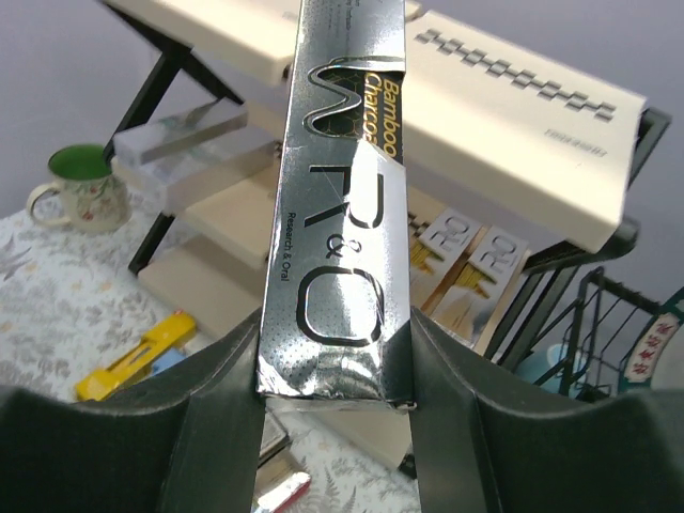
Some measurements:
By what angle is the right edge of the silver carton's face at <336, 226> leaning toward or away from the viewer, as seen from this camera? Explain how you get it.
Normal (right, down, forward): (0.10, -0.43, -0.90)
Result: Away by 6 degrees

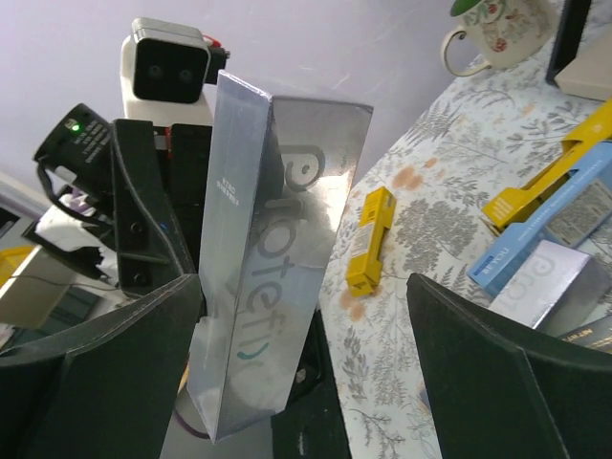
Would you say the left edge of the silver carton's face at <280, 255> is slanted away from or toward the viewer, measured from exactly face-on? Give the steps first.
Normal (right, down, forward): (0.42, 0.51, -0.75)
Result: Toward

